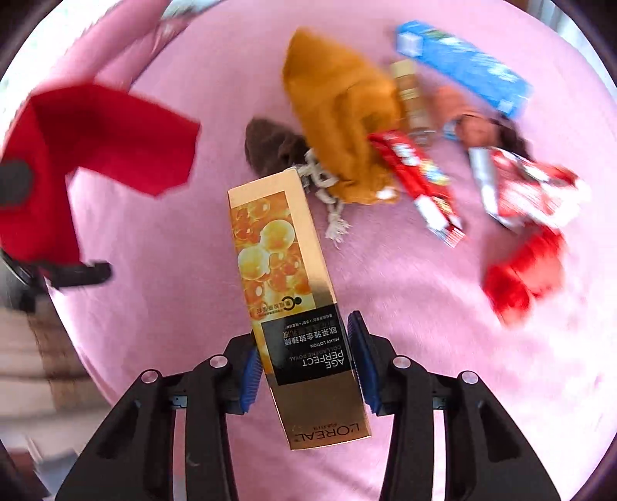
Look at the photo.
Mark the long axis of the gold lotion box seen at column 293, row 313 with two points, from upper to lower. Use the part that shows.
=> column 264, row 174 and column 327, row 449
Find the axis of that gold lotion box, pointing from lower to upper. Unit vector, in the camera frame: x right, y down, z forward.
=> [-0.22, -0.95, 0.22]
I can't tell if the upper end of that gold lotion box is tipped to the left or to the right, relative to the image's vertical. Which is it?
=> Left.
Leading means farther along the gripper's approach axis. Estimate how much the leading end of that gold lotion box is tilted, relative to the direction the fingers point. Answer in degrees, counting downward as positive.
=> -64
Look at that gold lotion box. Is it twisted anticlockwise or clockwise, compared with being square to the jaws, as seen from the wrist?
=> Anticlockwise.
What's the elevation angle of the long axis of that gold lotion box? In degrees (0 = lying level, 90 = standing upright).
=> 2 degrees.
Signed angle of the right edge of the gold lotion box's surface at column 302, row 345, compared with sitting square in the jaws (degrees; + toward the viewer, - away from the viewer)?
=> 6
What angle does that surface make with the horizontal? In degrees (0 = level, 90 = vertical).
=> 6 degrees.
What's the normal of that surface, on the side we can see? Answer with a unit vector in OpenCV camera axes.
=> [-0.10, -0.22, -0.97]
